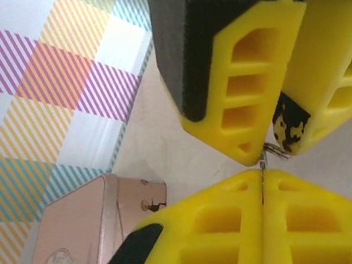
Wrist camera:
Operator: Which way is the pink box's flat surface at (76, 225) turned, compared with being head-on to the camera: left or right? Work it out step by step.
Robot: Normal (right, down, forward): (-0.79, -0.19, -0.58)
Result: Left
